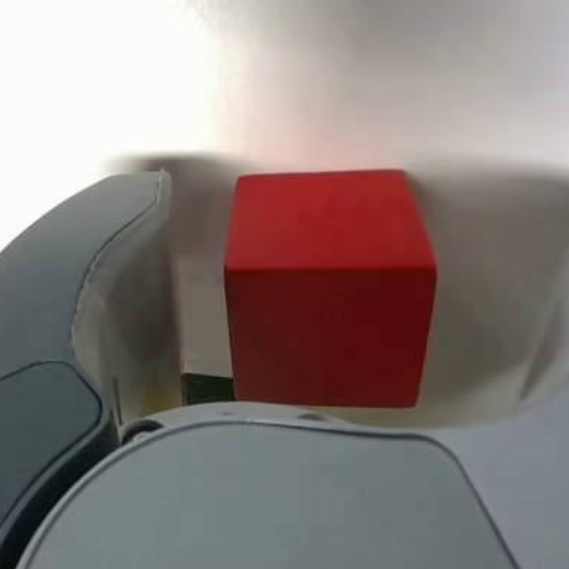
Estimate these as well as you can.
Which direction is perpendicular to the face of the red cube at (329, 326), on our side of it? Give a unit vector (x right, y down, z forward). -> [0.00, 0.57, -0.82]
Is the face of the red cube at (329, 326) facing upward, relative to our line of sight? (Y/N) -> N
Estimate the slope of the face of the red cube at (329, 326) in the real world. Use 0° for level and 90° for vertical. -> 4 deg
